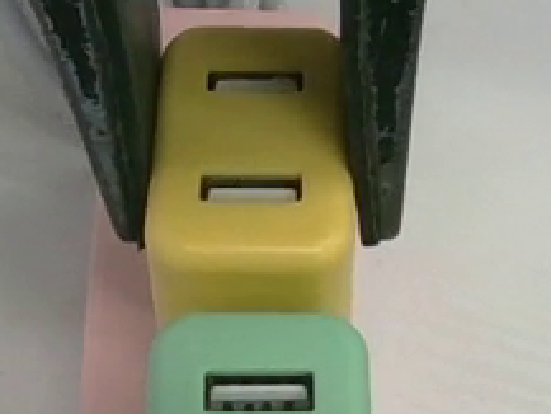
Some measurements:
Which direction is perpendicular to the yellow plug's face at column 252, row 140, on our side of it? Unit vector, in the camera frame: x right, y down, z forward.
[0.00, -0.62, -0.78]
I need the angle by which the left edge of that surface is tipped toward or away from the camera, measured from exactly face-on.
Away by 1°.
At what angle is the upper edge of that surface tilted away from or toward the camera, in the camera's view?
Away by 42°.
